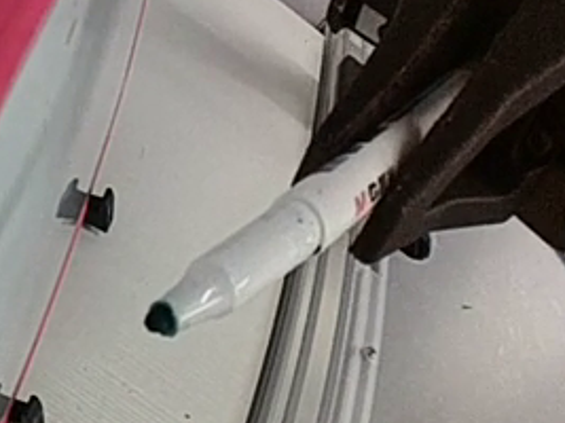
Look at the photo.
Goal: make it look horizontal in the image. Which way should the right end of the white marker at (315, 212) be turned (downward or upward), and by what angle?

Turn it down by 40°.

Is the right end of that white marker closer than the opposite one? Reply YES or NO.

NO

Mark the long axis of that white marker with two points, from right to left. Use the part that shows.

(466, 75) and (152, 335)

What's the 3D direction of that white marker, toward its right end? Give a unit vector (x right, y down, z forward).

x=0.55, y=-0.40, z=0.74

